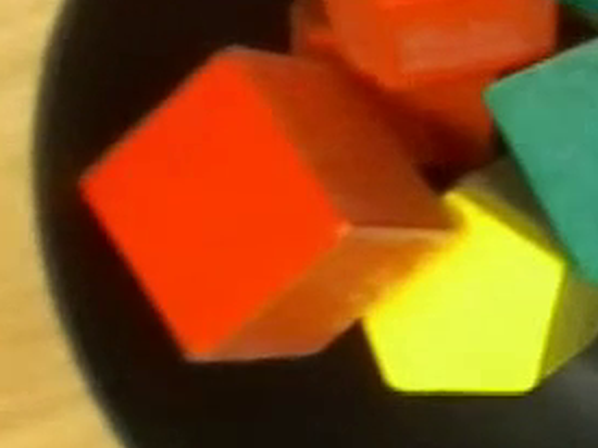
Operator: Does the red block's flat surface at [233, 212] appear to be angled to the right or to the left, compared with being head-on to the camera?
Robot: left
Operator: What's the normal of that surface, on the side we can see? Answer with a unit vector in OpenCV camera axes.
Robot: x=-0.59, y=0.10, z=-0.80
